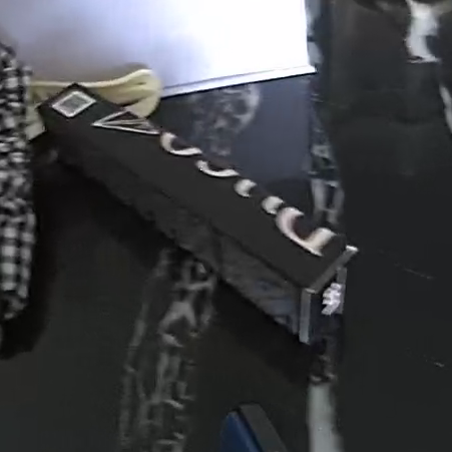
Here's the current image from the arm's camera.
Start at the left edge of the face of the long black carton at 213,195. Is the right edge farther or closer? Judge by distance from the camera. Closer.
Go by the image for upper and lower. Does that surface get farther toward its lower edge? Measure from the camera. No.
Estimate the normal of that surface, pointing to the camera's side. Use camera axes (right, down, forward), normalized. x=-0.12, y=-0.62, z=-0.77
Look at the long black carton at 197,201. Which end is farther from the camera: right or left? The left end.
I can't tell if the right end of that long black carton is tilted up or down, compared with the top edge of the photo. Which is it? Down.
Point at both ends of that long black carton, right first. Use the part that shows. 344,309 and 46,98
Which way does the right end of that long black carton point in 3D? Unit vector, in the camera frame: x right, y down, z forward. x=0.71, y=0.51, z=-0.49
